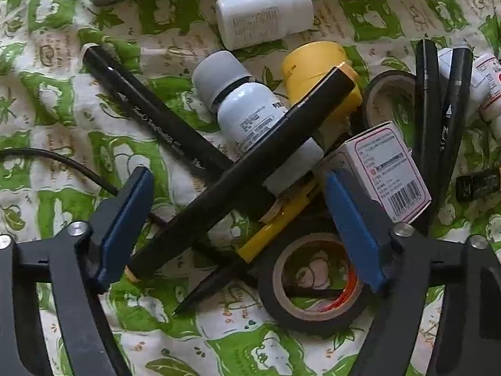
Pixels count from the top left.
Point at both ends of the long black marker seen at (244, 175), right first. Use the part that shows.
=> (351, 68) and (129, 272)
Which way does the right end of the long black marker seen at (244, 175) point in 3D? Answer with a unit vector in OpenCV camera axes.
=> x=0.72, y=-0.67, z=-0.15
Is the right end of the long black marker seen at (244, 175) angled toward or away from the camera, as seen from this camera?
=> toward the camera
